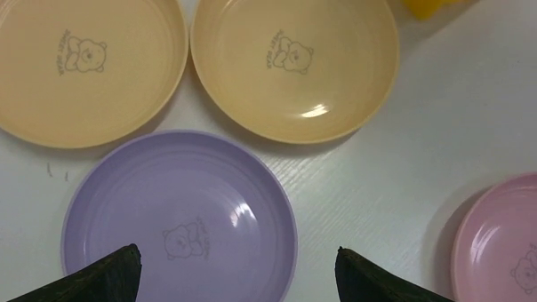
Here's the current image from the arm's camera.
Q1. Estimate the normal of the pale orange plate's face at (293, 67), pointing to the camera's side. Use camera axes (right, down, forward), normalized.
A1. [0.12, -0.27, -0.95]

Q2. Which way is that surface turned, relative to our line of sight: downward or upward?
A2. Up

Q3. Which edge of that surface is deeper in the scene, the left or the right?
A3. Right

